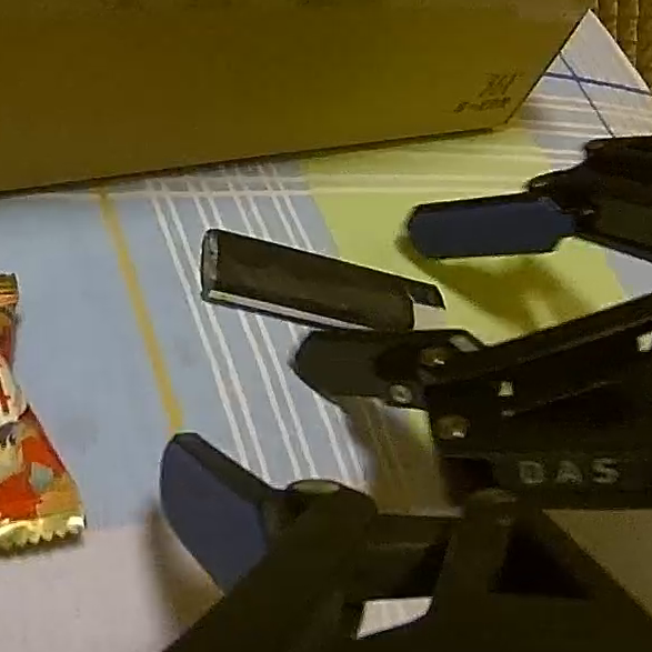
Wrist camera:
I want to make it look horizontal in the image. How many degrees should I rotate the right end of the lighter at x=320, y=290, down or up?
Turn it 11 degrees up.

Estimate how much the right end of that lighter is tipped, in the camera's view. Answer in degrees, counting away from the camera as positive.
25

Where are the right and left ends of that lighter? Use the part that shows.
x=441, y=314 and x=197, y=266

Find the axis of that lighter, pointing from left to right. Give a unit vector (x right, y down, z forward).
x=0.89, y=0.17, z=0.42

